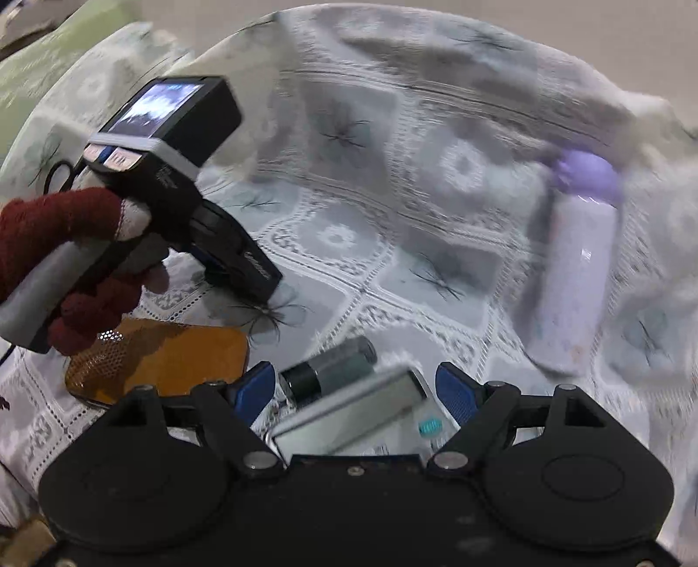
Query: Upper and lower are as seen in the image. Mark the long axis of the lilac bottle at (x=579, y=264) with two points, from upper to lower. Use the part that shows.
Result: (x=591, y=153) and (x=550, y=373)
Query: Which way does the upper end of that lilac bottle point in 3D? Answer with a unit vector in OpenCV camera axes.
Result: (0.14, -0.97, -0.18)
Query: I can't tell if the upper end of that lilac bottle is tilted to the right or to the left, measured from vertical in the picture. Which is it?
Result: To the right.
